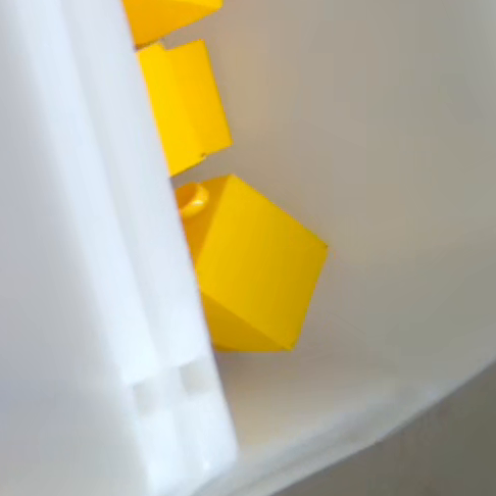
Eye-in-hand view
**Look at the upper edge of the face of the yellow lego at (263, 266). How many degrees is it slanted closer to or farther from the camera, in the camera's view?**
farther by 6 degrees

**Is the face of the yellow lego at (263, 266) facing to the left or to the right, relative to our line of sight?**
right

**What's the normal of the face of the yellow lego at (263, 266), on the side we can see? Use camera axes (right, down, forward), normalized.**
x=0.80, y=-0.08, z=-0.59

